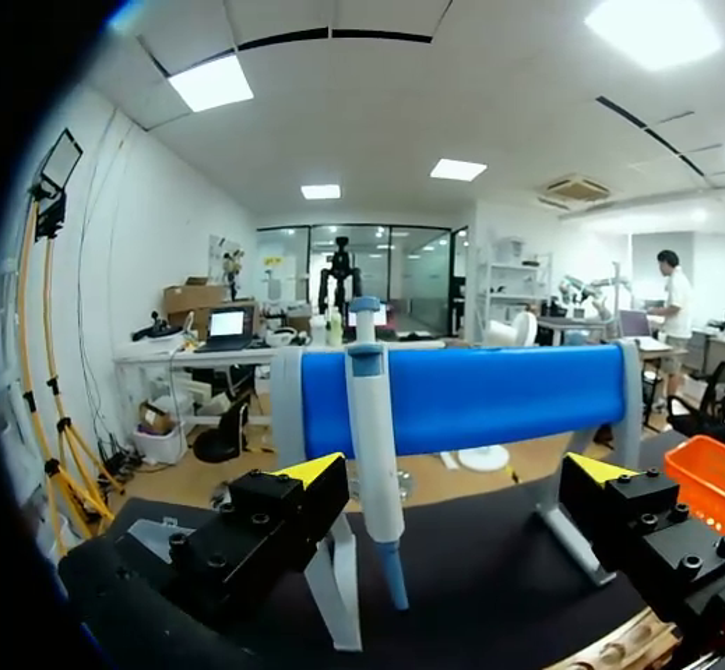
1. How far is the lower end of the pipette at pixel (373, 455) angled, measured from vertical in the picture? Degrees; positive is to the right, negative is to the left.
7
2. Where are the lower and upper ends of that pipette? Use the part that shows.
(402, 609) and (363, 296)
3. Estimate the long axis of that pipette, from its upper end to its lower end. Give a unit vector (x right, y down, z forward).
x=0.04, y=1.00, z=-0.06
